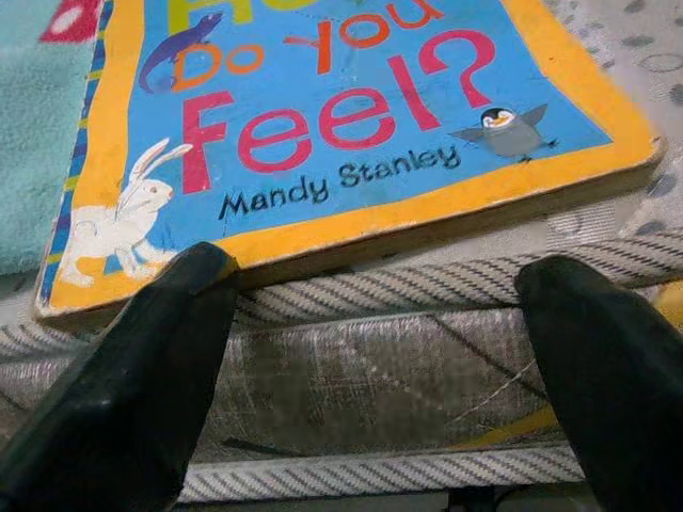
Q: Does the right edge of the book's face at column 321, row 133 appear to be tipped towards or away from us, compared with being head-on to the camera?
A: towards
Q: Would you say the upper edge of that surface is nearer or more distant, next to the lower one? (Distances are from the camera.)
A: more distant
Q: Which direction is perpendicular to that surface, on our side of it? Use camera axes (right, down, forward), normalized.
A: (-0.18, -0.50, -0.85)
